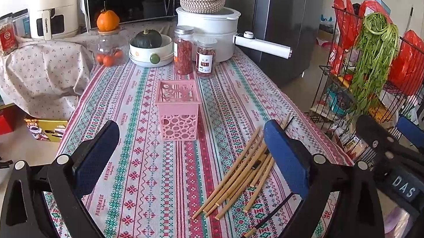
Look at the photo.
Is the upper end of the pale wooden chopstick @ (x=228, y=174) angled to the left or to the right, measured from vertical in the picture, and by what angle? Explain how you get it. Ends: upper (x=260, y=126); lower (x=192, y=218)
Result: Right by 36°.
